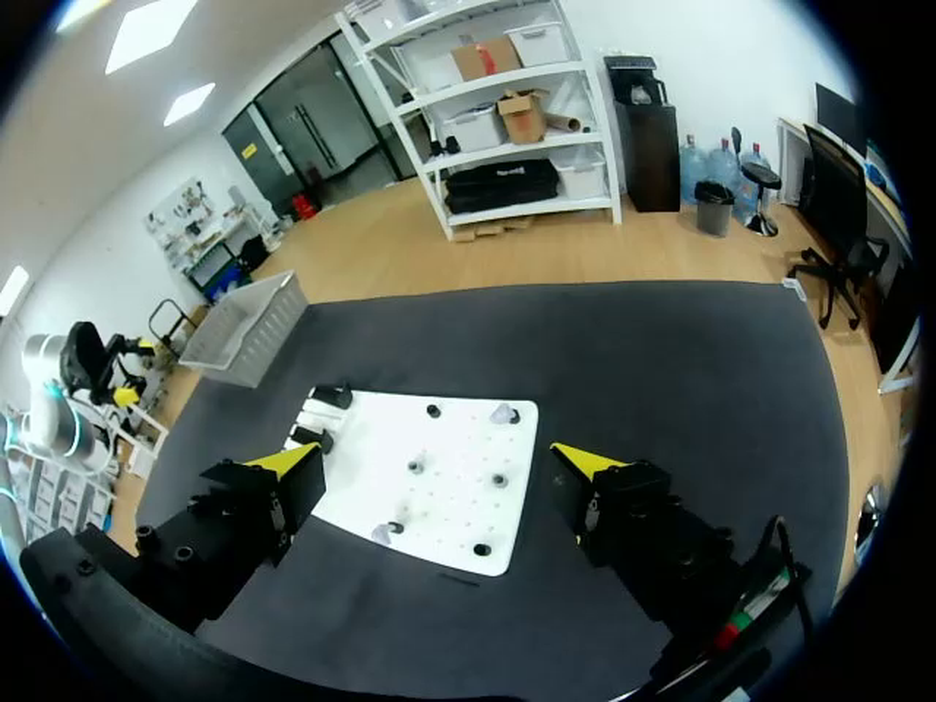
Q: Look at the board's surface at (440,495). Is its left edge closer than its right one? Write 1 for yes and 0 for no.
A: 0
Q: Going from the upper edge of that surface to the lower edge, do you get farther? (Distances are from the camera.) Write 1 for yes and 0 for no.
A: 0
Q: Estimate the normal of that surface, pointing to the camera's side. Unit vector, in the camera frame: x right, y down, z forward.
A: x=-0.30, y=-0.61, z=-0.73
